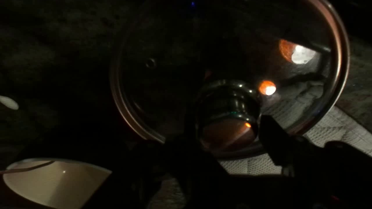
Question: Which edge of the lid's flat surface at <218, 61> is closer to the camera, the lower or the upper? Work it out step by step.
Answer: Normal (right, down, forward): [-0.07, 0.61, -0.79]
Result: The upper edge.

